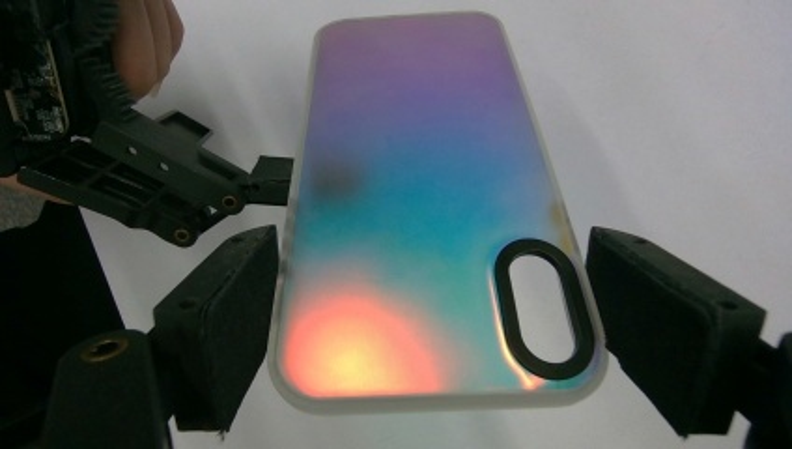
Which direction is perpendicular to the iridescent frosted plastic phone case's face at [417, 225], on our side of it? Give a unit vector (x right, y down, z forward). x=-0.01, y=-0.53, z=-0.85
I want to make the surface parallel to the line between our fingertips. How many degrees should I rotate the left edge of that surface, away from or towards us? Turn it 1 deg towards us.
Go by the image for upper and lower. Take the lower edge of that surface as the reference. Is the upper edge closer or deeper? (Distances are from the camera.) Deeper.
